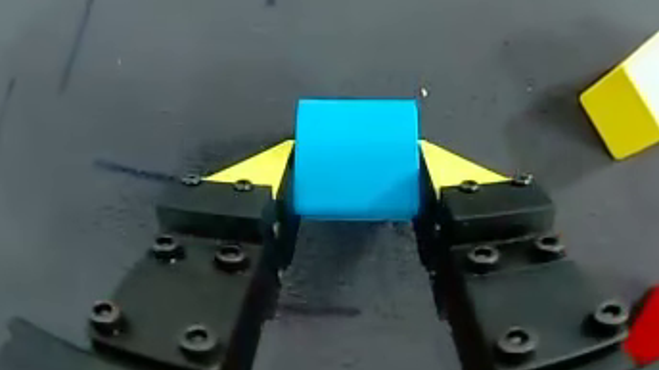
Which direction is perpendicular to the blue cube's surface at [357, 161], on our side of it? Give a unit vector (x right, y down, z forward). x=-0.04, y=-0.15, z=-0.99
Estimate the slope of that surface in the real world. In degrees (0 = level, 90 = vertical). 2 degrees
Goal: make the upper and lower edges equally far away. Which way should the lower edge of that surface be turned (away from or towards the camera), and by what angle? Turn it away from the camera by 12 degrees
